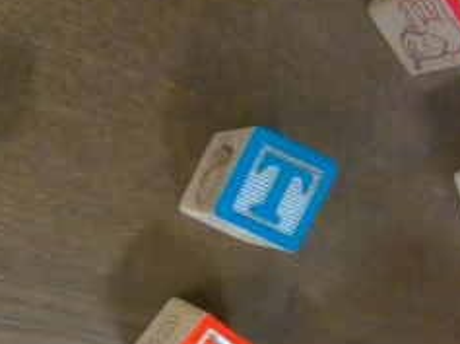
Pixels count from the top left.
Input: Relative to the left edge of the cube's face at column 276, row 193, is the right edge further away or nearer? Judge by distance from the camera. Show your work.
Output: Normal (right, down, forward): x=0.40, y=0.01, z=-0.92
Result: Further away
